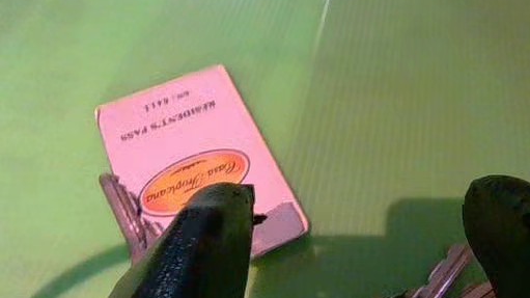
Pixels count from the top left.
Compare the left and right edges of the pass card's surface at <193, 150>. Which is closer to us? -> right
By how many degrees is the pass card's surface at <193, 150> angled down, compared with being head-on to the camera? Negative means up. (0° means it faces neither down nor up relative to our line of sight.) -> -34
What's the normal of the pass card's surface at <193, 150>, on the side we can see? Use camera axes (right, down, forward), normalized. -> (-0.11, -0.55, -0.83)
